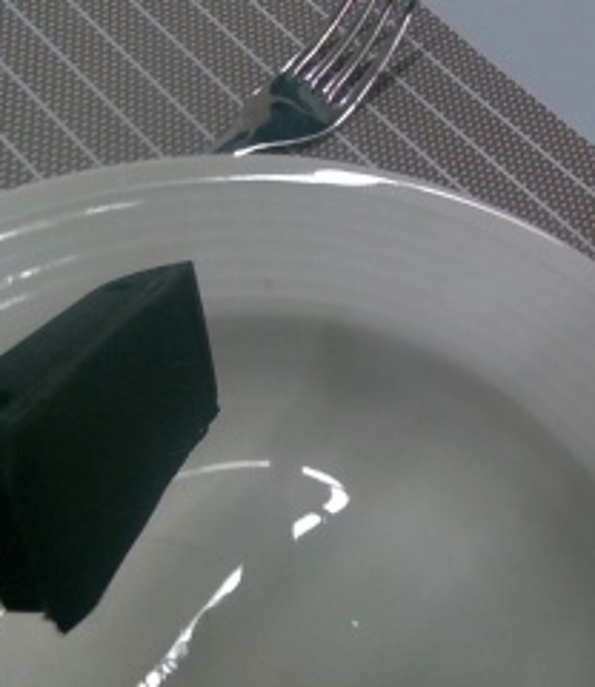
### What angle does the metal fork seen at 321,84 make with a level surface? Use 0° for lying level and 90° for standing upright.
0 degrees.

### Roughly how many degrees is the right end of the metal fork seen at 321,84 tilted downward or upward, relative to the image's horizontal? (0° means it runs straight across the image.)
Up by 38 degrees.

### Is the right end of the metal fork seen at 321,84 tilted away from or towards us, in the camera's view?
Away.

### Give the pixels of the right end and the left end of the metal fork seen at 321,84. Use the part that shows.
420,8 and 224,160

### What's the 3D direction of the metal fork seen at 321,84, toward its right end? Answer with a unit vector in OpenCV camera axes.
[0.69, -0.70, 0.19]

